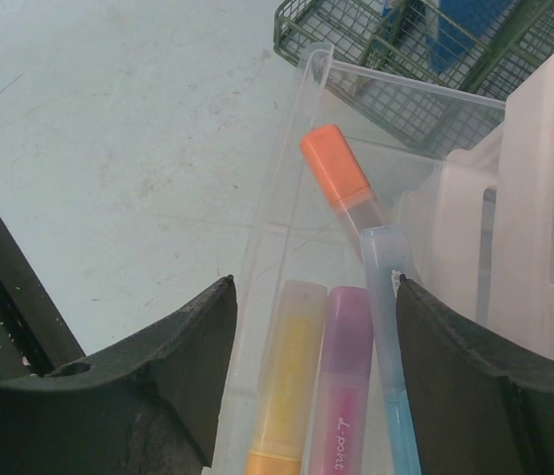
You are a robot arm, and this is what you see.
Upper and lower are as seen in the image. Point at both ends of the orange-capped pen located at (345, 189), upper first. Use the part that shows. (315, 129) and (376, 249)
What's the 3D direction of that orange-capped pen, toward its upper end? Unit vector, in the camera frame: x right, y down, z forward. (-0.41, -0.89, 0.20)
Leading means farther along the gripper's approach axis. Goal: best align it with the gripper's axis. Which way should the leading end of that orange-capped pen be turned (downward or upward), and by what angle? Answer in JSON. {"turn": "down", "degrees": 29}
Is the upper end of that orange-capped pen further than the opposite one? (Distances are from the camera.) Yes
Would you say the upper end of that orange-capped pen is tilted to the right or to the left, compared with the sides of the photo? Left
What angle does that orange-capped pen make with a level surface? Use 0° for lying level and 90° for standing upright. 1 degree
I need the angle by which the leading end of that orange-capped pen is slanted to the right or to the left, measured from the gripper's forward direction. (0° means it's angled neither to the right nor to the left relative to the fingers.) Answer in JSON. {"direction": "left", "degrees": 28}
